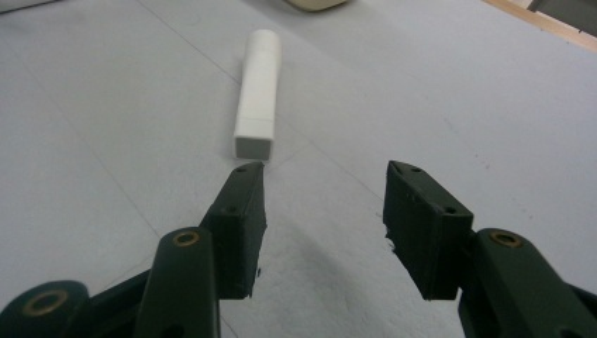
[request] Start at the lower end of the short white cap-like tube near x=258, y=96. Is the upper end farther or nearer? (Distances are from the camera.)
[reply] Farther.
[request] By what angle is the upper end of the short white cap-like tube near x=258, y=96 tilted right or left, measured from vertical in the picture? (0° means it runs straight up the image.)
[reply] 6 degrees right.
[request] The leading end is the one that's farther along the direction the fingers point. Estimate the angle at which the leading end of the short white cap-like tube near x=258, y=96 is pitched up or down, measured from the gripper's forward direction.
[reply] 38 degrees up.
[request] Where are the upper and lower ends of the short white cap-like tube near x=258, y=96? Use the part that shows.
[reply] x=265, y=29 and x=251, y=158
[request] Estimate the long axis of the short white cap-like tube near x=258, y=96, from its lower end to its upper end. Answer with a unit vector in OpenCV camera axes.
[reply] [0.00, -0.83, 0.56]
